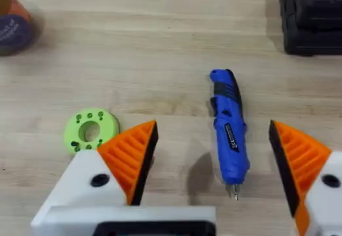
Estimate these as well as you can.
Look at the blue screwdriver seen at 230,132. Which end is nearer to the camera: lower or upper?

Lower.

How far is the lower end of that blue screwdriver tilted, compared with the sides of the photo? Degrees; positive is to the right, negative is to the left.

6

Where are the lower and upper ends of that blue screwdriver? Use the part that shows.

237,200 and 224,68

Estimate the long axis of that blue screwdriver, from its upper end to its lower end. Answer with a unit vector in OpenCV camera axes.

(0.01, 0.94, -0.34)

